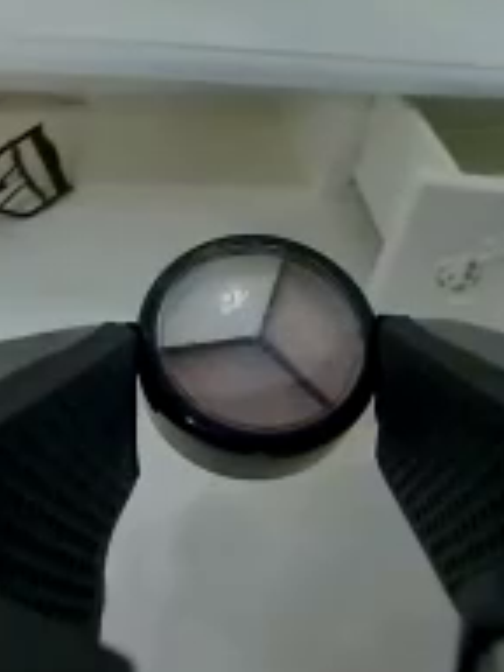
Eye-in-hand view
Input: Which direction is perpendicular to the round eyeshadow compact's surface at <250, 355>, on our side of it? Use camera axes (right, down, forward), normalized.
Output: (0.10, -0.39, -0.91)
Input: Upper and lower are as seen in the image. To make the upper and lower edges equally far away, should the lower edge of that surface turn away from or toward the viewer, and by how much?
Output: turn it away from the viewer by 21 degrees
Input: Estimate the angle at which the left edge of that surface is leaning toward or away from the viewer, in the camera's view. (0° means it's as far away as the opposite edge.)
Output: toward the viewer by 6 degrees
